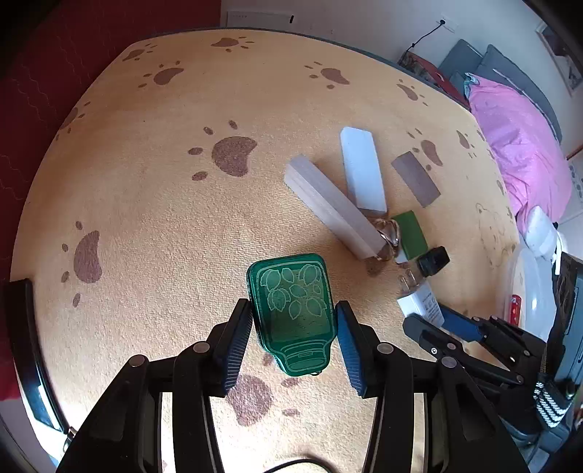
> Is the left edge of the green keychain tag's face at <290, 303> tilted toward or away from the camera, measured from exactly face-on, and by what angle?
7 deg toward
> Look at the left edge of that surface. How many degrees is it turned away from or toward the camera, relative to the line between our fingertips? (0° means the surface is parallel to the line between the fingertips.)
7 deg toward
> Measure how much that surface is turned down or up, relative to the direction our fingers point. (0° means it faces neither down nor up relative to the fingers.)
26 deg up
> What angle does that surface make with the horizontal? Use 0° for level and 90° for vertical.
5 deg
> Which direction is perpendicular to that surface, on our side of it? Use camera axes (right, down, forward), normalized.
(0.14, -0.23, -0.96)
